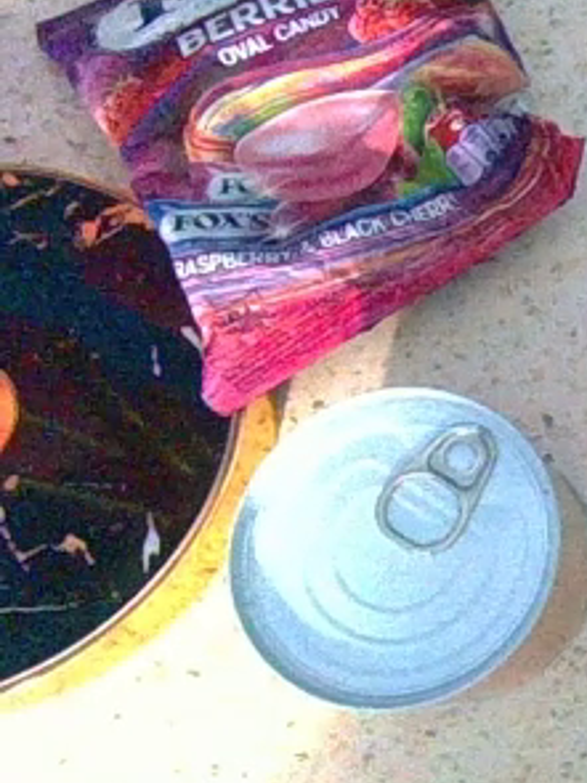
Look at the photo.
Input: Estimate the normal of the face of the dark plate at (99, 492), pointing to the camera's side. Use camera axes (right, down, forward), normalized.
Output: [-0.35, -0.26, -0.90]
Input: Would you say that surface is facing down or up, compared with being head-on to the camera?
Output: up
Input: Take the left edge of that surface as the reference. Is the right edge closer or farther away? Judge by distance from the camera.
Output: closer
